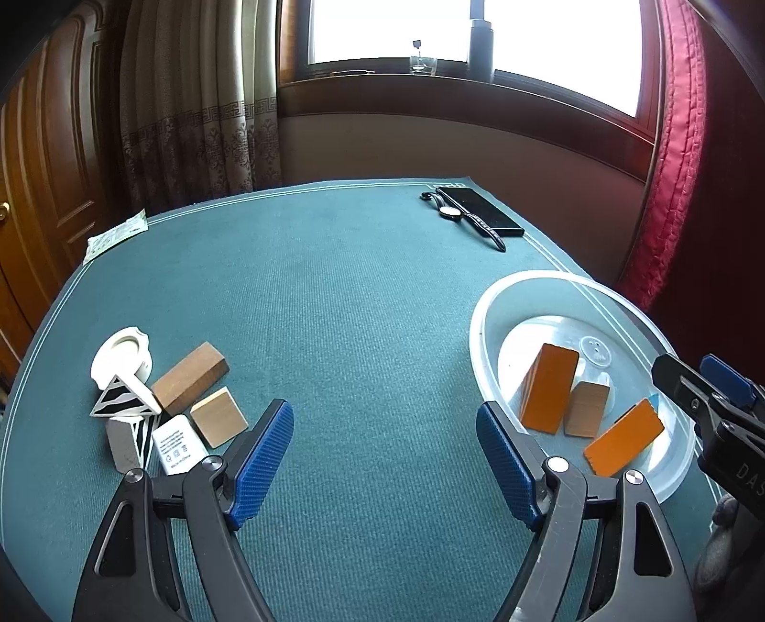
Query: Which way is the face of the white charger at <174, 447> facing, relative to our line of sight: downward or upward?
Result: Up
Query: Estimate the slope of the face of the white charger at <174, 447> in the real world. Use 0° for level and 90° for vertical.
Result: 3 degrees
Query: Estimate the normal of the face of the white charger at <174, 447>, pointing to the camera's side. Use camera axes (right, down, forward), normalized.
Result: (0.04, -0.77, -0.64)
